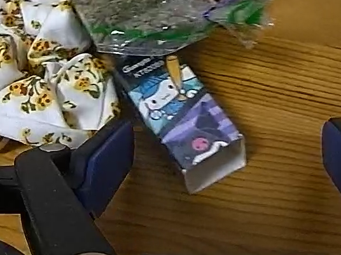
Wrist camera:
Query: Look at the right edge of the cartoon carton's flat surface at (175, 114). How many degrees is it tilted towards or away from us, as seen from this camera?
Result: towards by 7 degrees
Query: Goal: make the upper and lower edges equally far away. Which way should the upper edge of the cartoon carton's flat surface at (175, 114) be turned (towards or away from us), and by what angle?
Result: turn it towards us by 29 degrees
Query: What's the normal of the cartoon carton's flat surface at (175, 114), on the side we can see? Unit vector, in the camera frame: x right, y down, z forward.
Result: x=-0.11, y=-0.45, z=-0.89
